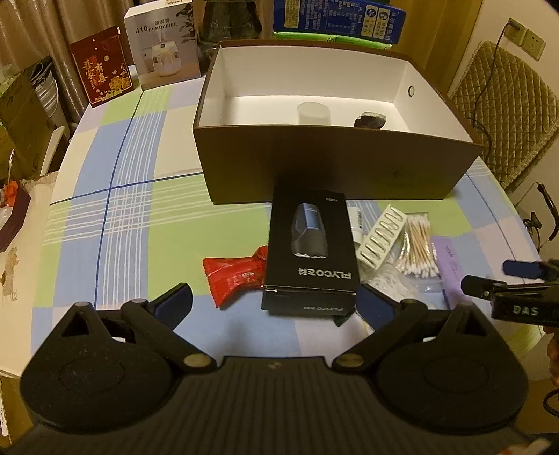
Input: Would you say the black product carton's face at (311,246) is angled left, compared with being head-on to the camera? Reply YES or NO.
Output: NO
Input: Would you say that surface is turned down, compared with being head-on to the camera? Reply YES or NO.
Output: NO
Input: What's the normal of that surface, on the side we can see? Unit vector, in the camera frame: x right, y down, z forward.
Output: (0.12, -0.68, -0.72)
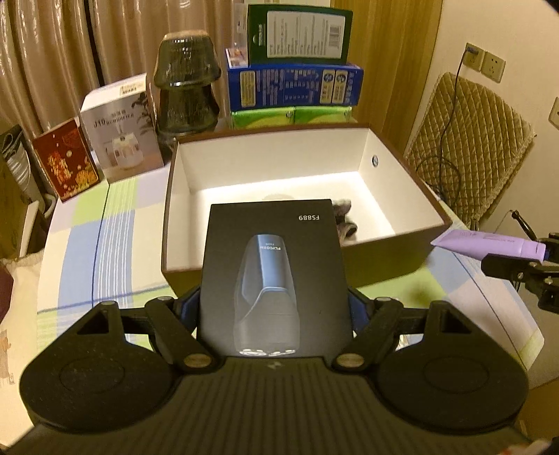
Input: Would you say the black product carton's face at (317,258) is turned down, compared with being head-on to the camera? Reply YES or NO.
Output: NO
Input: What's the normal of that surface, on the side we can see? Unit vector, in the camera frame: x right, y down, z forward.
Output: (0.04, -0.59, -0.81)
